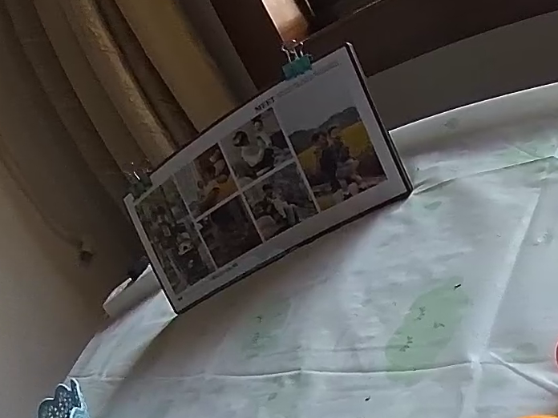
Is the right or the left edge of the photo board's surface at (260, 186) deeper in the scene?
Left

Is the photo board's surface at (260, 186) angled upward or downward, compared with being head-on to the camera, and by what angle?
9° down

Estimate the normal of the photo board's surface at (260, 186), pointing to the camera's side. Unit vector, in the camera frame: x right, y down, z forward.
[-0.43, 0.19, -0.88]

